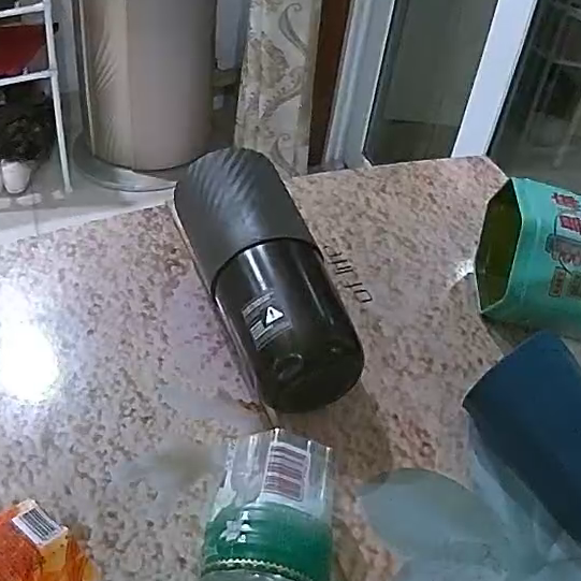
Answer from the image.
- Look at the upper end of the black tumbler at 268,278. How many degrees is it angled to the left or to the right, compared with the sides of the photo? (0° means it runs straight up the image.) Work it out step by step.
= Ends: upper 211,151; lower 322,406
Result: to the left by 23°
